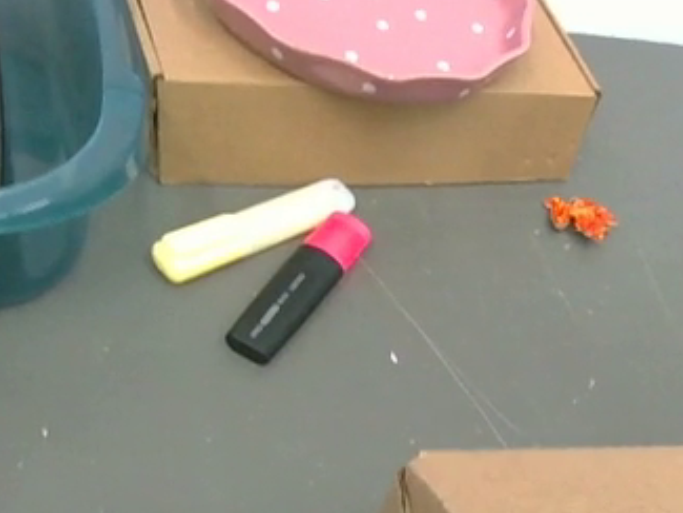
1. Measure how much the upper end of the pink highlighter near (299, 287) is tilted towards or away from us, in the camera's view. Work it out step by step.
Ends: upper (359, 218); lower (239, 355)
Axis, lower to upper (right, down, forward): [0.52, -0.58, 0.63]
Result: away by 36°
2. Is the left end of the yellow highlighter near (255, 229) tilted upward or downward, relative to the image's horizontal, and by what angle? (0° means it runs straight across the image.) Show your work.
Ends: left (156, 266); right (352, 192)
Result: down by 21°
